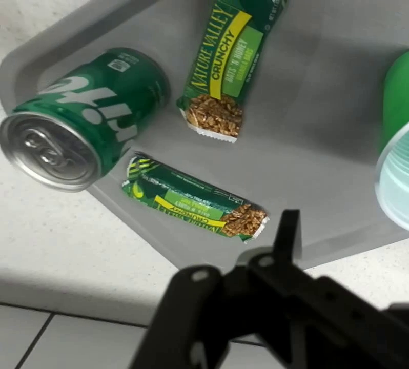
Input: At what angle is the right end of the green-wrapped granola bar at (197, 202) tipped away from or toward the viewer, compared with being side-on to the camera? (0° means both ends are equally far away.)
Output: away by 3 degrees
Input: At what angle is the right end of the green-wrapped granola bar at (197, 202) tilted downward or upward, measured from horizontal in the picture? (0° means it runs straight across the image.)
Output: down by 22 degrees
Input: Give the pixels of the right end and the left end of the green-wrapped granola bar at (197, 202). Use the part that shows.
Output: (264, 229) and (123, 173)
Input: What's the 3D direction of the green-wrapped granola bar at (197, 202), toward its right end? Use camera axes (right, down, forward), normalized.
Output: x=0.91, y=0.41, z=0.04
